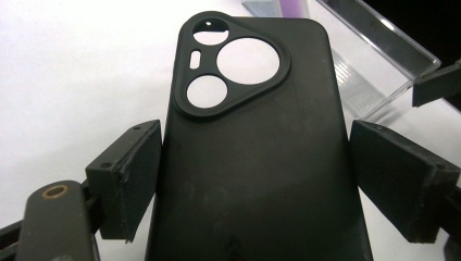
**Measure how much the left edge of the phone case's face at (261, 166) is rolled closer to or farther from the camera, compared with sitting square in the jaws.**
0°.

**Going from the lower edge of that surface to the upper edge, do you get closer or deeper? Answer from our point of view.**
Deeper.

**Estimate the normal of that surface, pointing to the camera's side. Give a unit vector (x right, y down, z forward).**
x=-0.01, y=-0.40, z=-0.91

